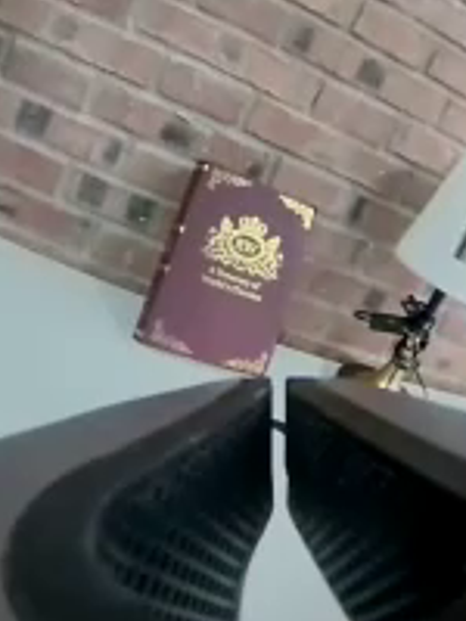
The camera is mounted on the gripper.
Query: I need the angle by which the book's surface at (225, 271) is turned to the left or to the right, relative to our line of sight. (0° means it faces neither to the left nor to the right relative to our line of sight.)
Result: to the right by 16°
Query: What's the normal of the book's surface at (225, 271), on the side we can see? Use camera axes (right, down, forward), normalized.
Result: (0.29, 0.14, -0.95)
